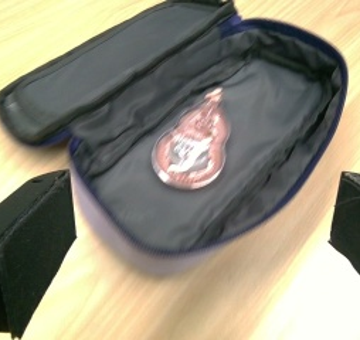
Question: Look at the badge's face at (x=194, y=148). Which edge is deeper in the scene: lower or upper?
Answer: the upper edge

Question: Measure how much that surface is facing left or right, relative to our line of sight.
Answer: right by 4 deg

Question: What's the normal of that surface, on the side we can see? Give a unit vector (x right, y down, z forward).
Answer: x=0.01, y=-0.50, z=-0.87

